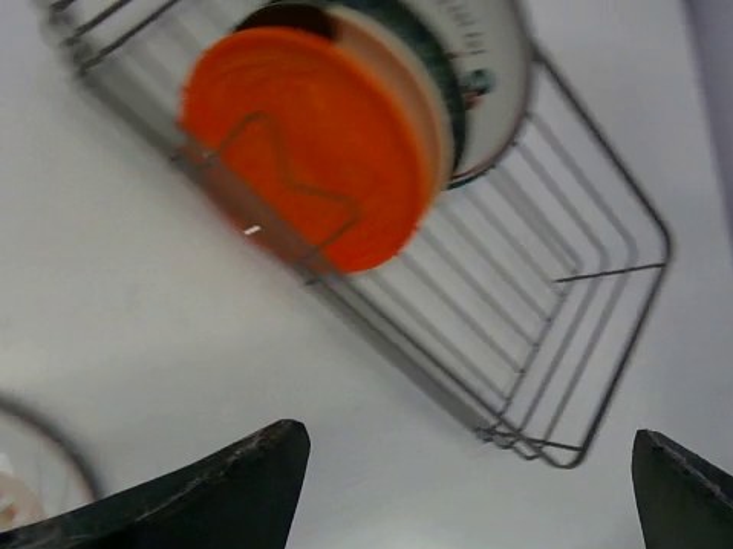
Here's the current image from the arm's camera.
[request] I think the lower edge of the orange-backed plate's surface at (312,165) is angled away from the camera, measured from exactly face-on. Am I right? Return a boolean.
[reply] True
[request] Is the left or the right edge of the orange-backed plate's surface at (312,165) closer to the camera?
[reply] Right.
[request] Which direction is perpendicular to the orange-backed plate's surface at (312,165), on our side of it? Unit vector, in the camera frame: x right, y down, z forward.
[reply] (-0.25, 0.51, -0.82)
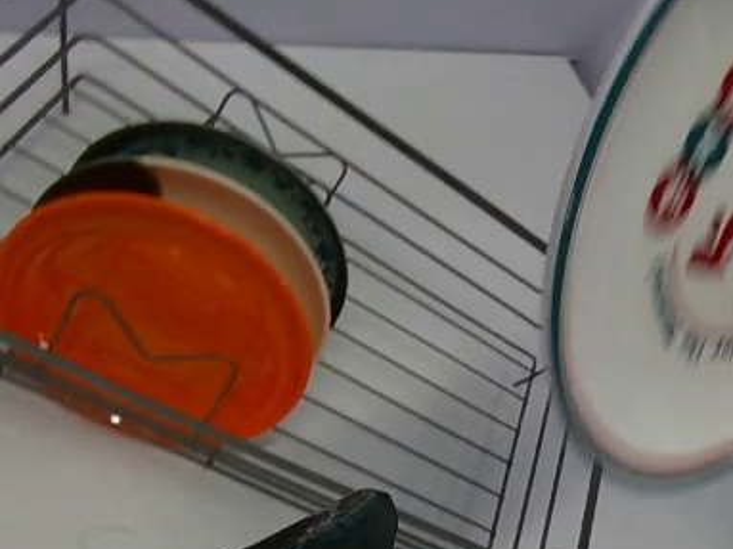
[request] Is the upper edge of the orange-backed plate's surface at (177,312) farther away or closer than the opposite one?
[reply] Closer.
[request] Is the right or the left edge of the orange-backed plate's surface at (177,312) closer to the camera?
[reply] Right.
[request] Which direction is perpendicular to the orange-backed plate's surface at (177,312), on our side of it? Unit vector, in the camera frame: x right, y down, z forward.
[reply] (-0.12, 0.43, -0.89)
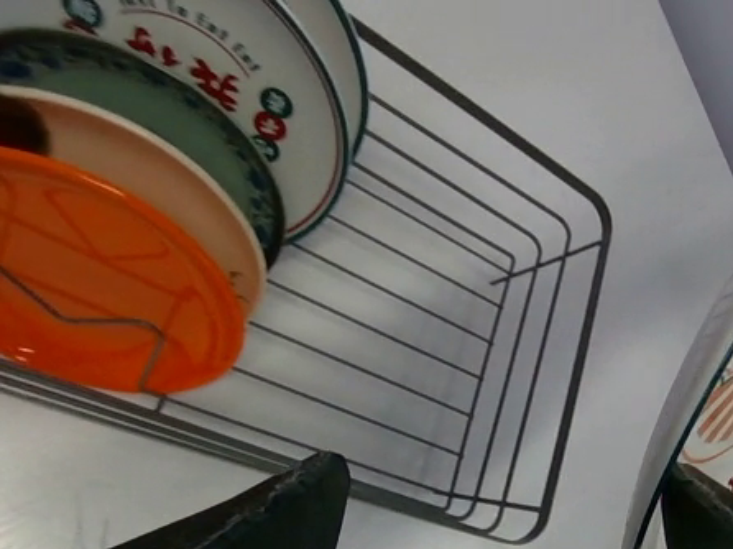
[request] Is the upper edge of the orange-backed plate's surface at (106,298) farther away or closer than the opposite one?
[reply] Closer.
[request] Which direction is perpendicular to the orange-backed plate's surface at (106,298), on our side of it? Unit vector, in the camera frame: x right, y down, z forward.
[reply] (0.00, 0.57, -0.82)
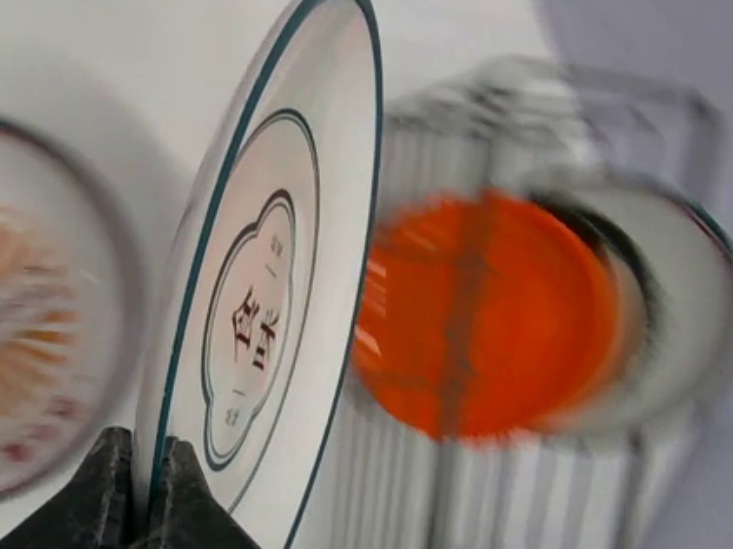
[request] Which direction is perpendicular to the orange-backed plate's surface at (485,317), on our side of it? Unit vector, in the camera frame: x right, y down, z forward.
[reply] (-0.28, 0.09, -0.96)
